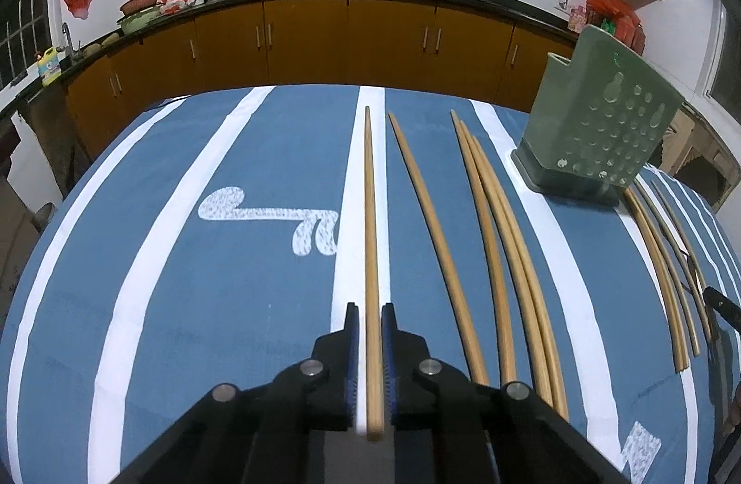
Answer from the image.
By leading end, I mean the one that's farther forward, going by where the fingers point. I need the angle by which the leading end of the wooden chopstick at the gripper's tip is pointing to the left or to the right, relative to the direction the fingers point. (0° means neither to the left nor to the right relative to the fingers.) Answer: 1 deg left
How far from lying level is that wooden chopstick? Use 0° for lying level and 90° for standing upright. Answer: 0 deg
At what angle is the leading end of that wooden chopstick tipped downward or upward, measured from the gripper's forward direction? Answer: 36 deg up
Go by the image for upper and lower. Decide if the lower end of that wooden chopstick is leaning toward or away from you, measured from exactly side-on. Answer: toward
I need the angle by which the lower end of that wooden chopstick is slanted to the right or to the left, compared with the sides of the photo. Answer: 1 deg right
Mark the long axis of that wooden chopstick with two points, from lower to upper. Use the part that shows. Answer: (375, 440) and (367, 106)
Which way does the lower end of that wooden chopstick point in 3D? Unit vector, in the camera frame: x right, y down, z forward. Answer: x=0.02, y=0.78, z=-0.63
